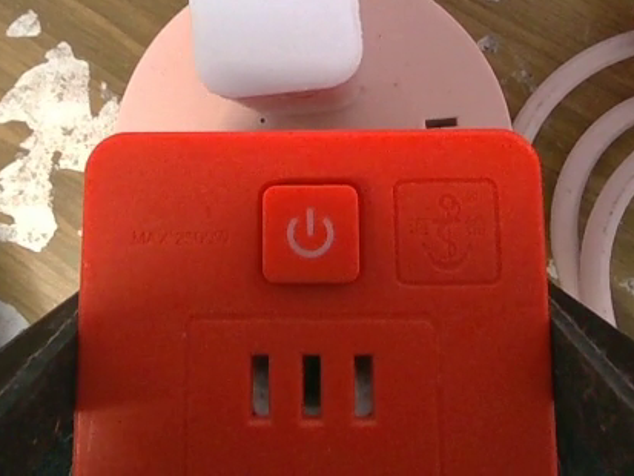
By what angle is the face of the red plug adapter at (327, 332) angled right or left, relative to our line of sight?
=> 1 degree right
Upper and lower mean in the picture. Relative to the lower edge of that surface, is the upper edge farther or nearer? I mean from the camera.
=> nearer
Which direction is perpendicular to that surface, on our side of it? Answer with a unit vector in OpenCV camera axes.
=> (-0.01, 0.07, -1.00)
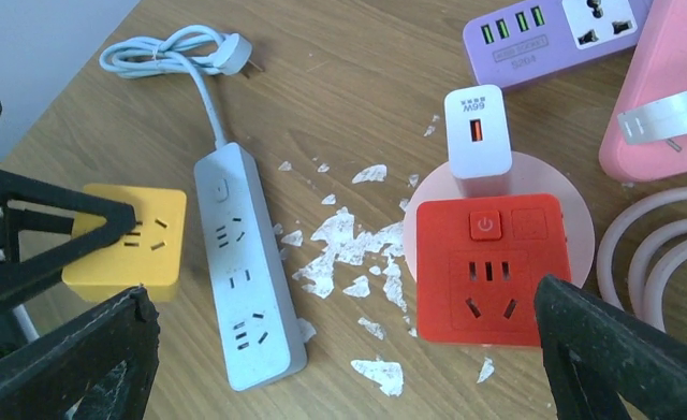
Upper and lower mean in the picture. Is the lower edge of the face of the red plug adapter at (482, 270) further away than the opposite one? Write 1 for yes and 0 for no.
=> 0
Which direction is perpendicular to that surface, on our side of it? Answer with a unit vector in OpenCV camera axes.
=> (-0.37, -0.31, -0.88)
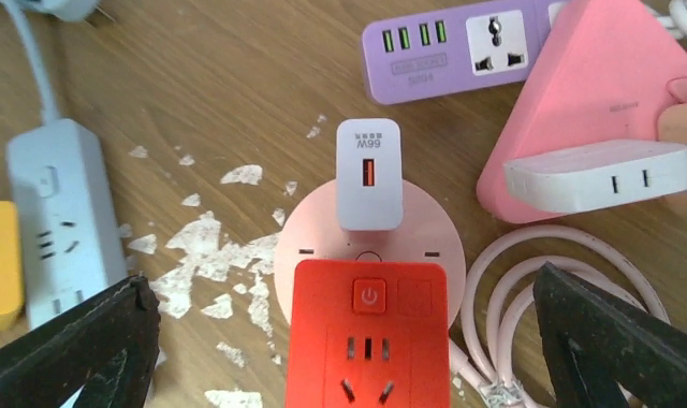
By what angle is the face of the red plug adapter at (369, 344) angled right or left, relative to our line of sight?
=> 0 degrees
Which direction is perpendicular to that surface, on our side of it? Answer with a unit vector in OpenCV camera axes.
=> (-0.06, -0.19, -0.98)
